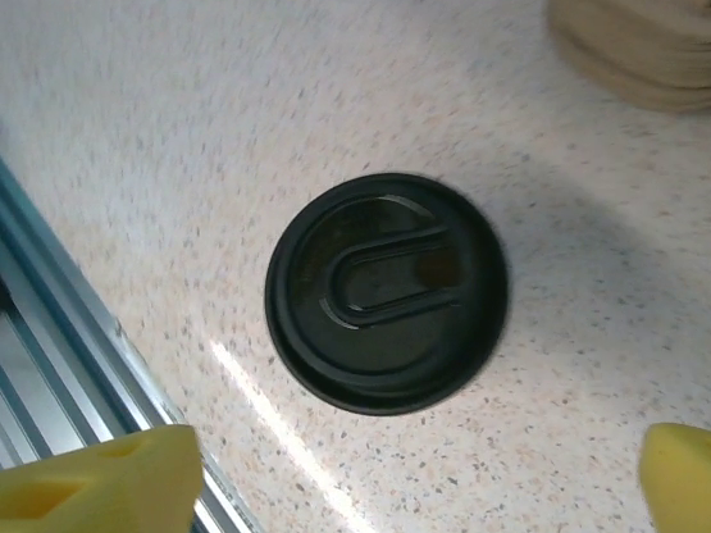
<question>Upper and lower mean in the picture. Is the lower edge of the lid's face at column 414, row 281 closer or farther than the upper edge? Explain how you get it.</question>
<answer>Normal (right, down, forward): x=-0.31, y=-0.25, z=-0.92
Result: Closer.</answer>
